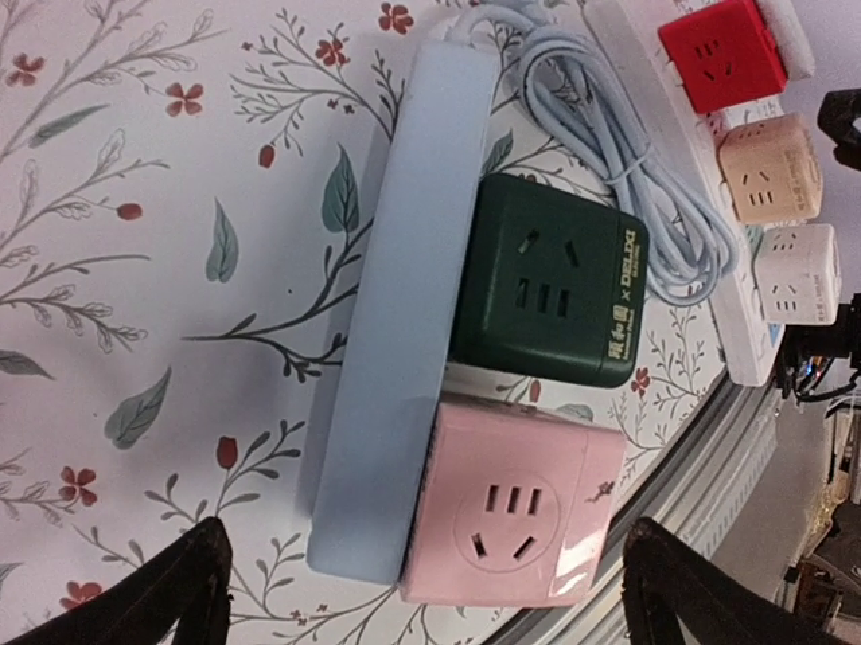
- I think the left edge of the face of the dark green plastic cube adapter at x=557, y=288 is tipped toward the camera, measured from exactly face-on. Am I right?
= Yes.
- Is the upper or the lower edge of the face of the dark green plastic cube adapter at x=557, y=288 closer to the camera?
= Lower.
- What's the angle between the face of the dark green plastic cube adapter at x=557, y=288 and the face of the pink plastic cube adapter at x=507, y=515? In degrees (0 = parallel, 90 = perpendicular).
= 2°.
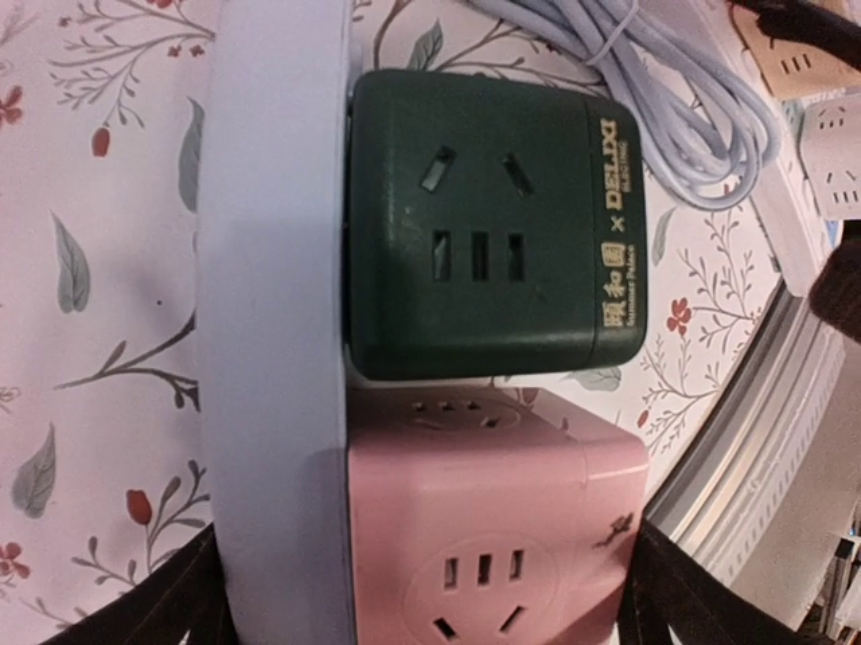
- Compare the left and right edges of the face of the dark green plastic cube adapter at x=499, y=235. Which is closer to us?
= Left.
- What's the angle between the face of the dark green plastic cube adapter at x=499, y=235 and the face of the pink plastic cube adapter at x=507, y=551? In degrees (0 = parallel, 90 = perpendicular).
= 3°.
